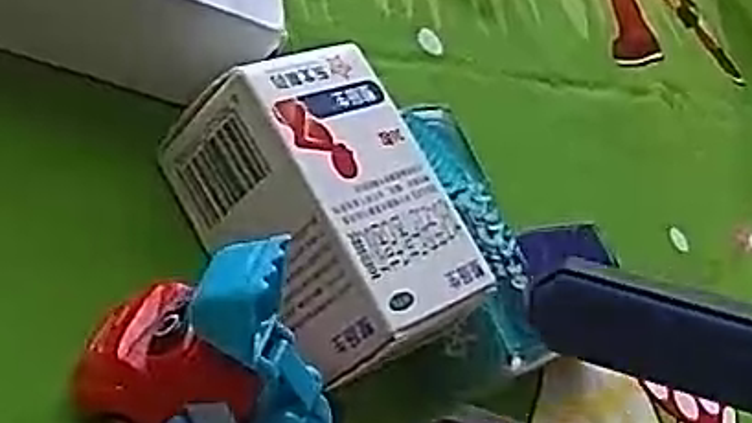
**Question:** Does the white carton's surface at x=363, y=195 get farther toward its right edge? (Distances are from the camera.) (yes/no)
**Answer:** yes

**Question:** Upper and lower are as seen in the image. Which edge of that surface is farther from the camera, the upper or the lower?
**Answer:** upper

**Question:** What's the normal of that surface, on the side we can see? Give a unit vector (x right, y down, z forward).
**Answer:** [0.60, -0.48, -0.64]

